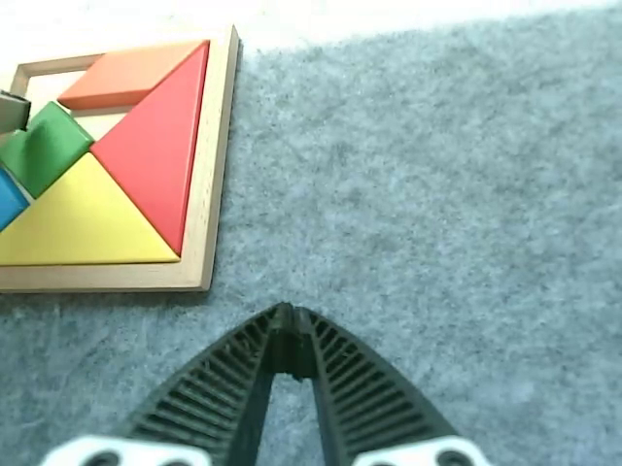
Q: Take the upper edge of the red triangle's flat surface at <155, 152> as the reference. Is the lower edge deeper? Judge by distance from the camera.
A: no
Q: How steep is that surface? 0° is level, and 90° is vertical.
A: 0 degrees
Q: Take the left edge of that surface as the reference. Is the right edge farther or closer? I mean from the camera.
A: closer
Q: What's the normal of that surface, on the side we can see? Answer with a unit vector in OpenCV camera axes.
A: [-0.22, -0.30, -0.93]
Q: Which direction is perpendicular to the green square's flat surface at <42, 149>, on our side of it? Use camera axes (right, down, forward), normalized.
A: [-0.22, -0.31, -0.93]
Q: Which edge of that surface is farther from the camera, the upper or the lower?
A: upper
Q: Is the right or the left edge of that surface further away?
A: left
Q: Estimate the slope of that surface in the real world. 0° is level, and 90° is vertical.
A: 0 degrees
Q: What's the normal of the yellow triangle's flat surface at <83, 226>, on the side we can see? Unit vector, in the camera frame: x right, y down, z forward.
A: [-0.22, -0.30, -0.93]
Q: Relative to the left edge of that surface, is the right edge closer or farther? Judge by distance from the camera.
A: closer
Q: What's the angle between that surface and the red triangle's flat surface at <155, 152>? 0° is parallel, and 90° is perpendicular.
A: 0 degrees
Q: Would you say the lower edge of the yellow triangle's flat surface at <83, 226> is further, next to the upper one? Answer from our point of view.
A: no
